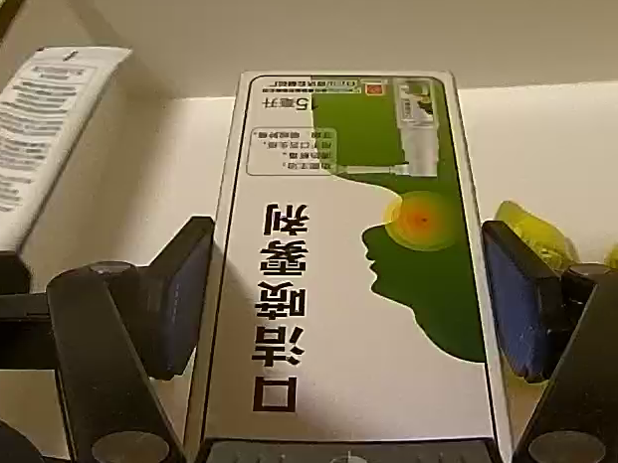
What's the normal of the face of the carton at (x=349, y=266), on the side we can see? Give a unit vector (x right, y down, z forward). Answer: [-0.04, -0.66, -0.75]
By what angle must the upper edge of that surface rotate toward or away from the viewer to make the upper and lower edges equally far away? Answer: turn it 38° toward the viewer
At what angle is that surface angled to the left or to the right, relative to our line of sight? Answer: 1° left
